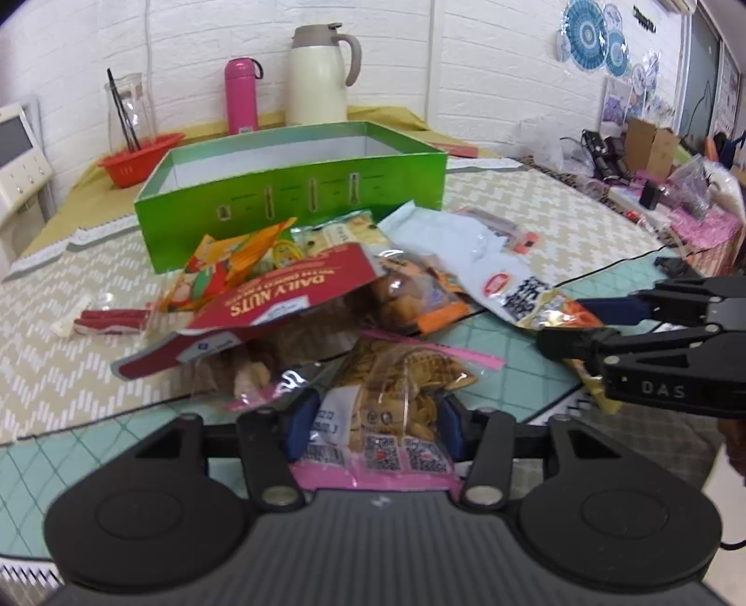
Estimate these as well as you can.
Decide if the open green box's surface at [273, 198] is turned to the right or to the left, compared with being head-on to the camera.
right

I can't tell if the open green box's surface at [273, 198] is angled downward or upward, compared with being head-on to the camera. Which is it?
down

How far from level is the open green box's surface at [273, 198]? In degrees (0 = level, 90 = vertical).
89 degrees

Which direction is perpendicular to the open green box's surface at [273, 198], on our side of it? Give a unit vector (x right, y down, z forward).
x=0.38, y=0.60, z=-0.71

